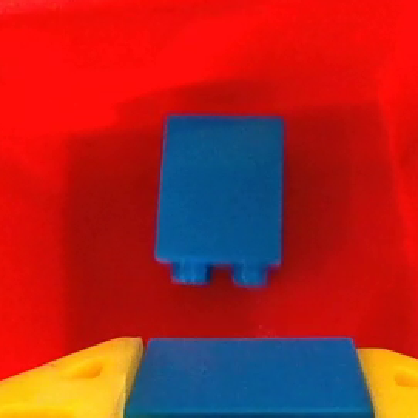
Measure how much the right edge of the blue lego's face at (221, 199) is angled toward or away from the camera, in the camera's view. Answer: Toward the camera by 6 degrees.
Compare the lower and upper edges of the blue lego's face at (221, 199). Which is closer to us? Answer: The lower edge.
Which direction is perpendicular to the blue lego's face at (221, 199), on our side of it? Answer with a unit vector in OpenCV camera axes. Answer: x=-0.12, y=-0.15, z=-0.98
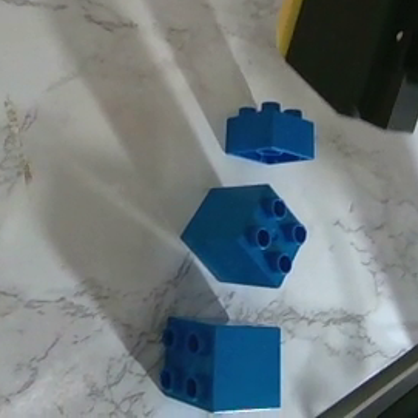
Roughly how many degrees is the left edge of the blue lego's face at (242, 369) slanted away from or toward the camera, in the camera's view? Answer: Toward the camera by 43 degrees.
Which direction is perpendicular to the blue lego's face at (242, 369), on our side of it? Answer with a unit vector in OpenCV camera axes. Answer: x=0.64, y=-0.04, z=-0.76
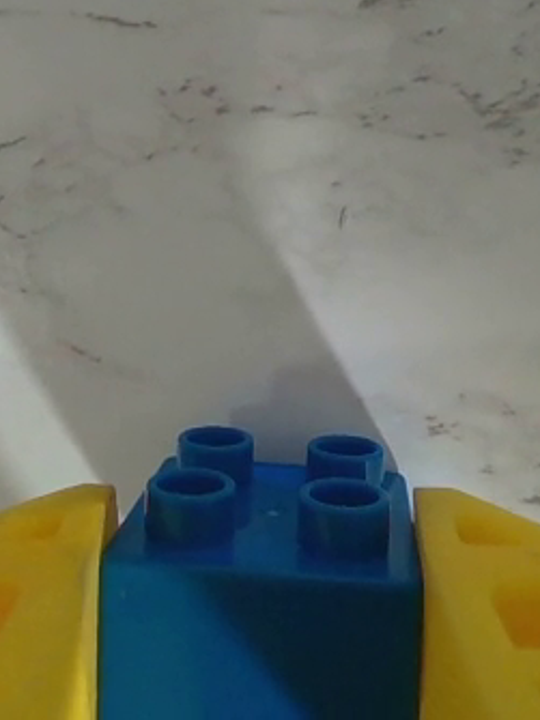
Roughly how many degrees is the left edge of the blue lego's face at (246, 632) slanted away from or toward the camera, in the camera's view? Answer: Away from the camera by 7 degrees.
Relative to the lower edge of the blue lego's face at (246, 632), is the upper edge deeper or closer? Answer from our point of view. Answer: Closer.
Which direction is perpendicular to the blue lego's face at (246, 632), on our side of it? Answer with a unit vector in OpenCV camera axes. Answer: x=-0.09, y=0.15, z=-0.99
